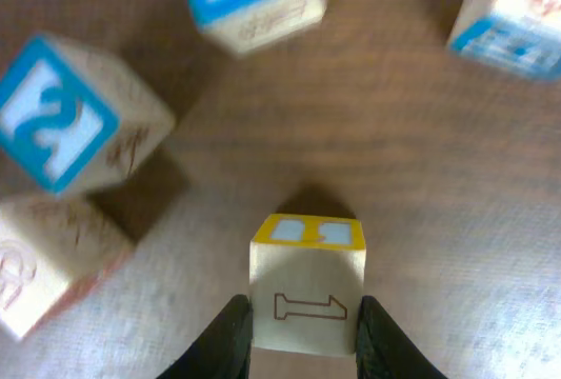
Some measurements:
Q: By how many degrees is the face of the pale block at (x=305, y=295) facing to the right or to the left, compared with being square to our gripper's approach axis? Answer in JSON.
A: {"direction": "left", "degrees": 6}
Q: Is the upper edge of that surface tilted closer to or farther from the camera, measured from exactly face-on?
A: closer
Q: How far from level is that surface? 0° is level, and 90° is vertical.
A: 5 degrees
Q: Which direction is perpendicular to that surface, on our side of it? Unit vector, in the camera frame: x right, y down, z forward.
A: [-0.16, 0.08, -0.98]
